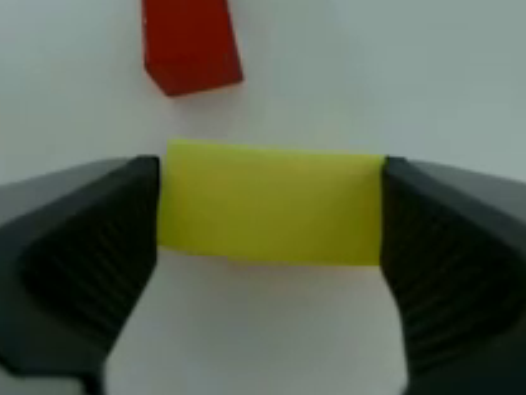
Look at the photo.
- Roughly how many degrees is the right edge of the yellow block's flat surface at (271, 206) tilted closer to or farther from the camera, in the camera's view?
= 2 degrees closer.
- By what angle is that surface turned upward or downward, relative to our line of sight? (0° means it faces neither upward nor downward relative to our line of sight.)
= 11 degrees down.
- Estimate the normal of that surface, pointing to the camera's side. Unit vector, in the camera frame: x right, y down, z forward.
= [-0.06, 0.16, -0.98]
